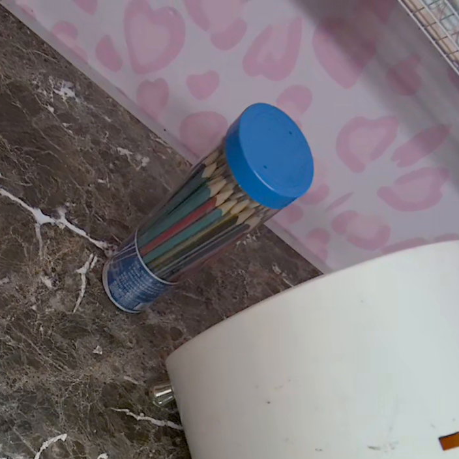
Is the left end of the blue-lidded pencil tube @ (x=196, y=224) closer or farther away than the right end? Farther away
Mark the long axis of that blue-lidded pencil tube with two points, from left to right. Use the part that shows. (x=110, y=299) and (x=302, y=132)
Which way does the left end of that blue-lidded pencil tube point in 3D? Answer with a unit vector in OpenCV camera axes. x=-0.68, y=0.48, z=0.56
